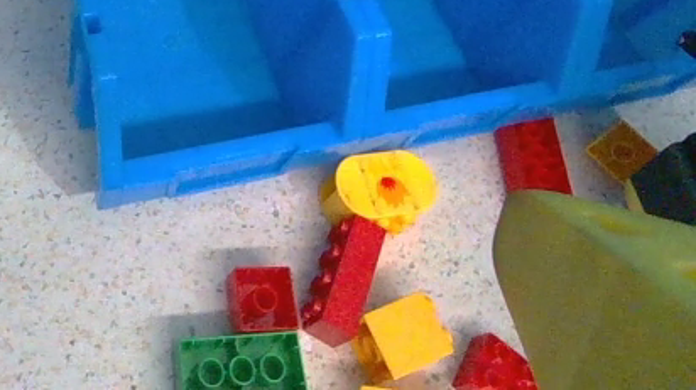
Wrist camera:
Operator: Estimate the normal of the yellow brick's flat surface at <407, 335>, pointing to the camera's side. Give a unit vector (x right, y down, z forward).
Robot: x=0.37, y=-0.35, z=-0.86
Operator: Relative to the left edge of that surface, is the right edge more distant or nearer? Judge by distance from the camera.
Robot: more distant
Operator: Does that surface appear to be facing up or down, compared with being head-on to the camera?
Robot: up
